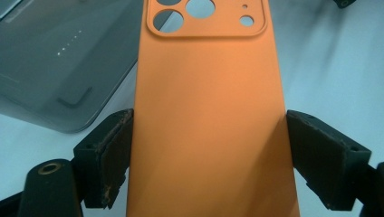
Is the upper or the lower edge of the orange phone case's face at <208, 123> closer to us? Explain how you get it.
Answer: Normal (right, down, forward): [0.00, -0.27, -0.96]
Result: Lower.
